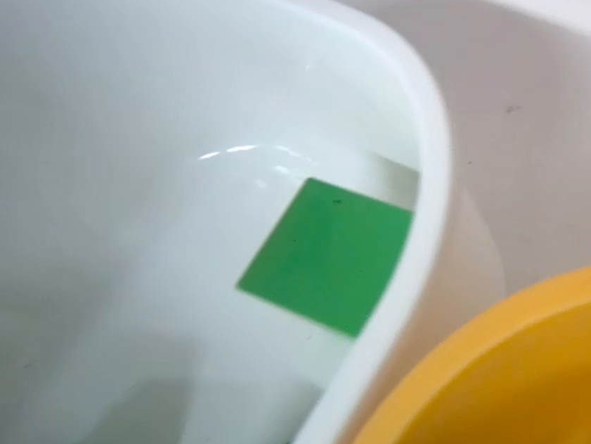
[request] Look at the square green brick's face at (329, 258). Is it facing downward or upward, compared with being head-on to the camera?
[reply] upward
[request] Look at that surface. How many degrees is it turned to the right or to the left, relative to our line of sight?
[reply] to the left by 39 deg
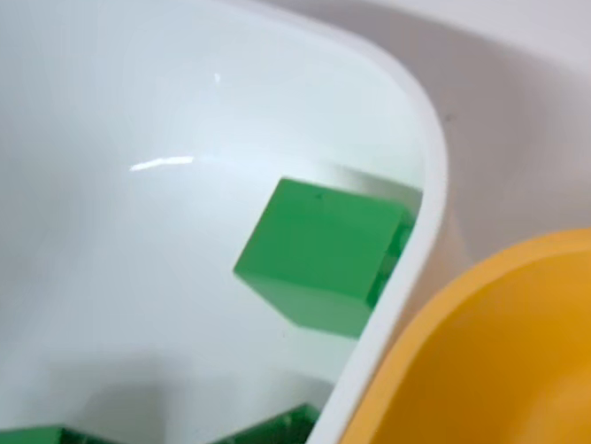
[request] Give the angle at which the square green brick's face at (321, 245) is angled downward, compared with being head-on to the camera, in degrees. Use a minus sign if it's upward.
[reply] -33
